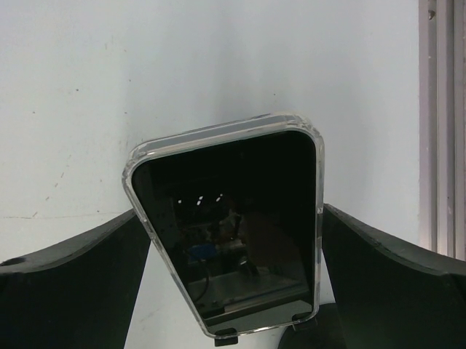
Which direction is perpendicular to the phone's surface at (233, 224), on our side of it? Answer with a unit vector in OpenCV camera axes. [0.09, 0.59, -0.80]
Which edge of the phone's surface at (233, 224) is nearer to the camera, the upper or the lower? upper
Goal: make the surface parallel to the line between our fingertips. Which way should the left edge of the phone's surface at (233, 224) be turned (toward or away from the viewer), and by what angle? turn it away from the viewer by 6°
